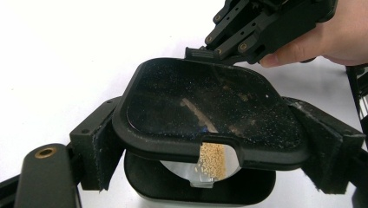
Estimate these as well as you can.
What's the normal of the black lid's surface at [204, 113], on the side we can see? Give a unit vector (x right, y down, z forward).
(0.10, -0.71, -0.70)
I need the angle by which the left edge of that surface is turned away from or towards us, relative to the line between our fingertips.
6 degrees towards
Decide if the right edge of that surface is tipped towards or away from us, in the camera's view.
away
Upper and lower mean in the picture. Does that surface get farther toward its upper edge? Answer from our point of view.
yes
